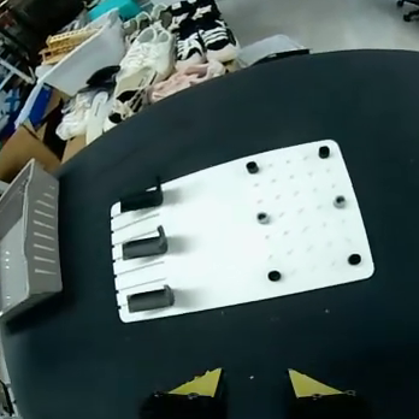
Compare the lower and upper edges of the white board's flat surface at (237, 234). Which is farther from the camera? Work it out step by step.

Normal (right, down, forward): x=-0.36, y=-0.30, z=-0.88
Result: Upper.

